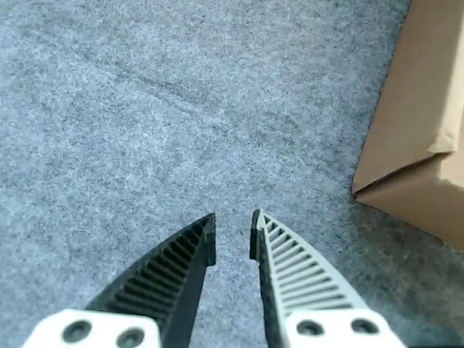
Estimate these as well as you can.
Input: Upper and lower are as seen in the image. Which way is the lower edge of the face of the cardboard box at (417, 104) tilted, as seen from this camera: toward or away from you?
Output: toward me
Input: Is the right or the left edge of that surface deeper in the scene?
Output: the left edge
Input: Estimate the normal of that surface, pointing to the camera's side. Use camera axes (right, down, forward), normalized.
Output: x=-0.92, y=-0.40, z=0.03
